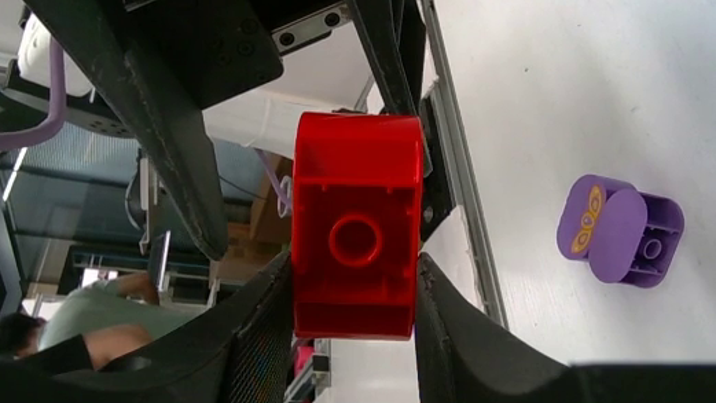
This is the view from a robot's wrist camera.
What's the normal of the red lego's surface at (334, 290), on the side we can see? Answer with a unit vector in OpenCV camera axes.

(0.00, 0.14, -0.99)

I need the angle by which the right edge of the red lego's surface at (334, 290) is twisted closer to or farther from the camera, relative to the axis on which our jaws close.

Farther by 2 deg.

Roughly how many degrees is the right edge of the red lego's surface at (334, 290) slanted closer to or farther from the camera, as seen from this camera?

Closer by 3 deg.

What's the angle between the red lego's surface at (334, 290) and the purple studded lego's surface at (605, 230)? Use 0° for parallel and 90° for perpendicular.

74 deg.

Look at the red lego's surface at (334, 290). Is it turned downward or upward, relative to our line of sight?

Down.

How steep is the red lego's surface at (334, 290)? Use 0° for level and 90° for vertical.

74 deg.

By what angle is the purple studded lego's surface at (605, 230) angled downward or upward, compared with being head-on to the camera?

Up by 11 deg.

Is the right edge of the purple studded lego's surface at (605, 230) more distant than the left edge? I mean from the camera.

No.

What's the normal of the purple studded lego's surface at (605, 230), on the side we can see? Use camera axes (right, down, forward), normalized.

(-0.94, -0.16, -0.30)

